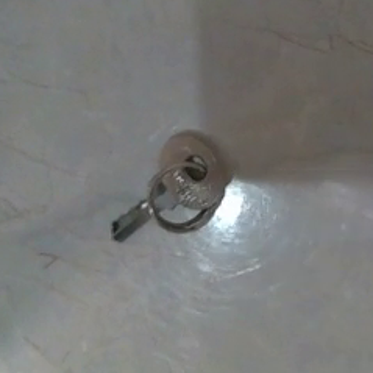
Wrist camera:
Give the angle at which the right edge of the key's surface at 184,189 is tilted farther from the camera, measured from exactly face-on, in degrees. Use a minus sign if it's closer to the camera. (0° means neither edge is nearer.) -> -23
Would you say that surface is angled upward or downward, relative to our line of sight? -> Downward
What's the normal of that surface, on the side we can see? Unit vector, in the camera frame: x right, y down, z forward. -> x=-0.35, y=0.39, z=-0.85
